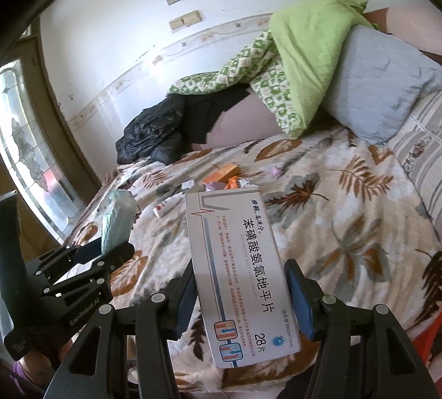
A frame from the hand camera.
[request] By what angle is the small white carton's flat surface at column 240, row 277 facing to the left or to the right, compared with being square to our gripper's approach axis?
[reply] To the right by 14°.
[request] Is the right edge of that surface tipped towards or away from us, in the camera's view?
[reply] Away from us.
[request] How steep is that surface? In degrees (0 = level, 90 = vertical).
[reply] 36°.
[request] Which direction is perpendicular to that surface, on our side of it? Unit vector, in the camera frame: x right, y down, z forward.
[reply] x=0.09, y=-0.49, z=-0.86
